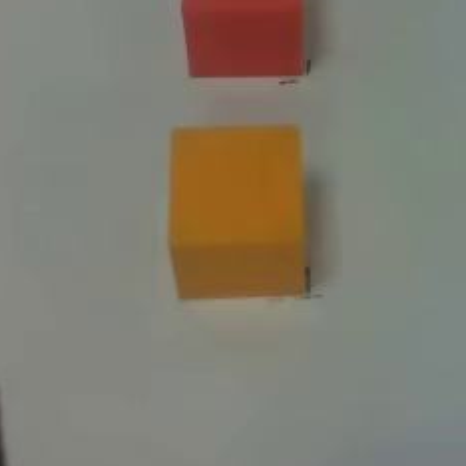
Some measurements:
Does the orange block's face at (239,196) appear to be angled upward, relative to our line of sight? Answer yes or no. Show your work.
Normal (right, down, forward): x=-0.02, y=-0.45, z=-0.89
Result: Yes.
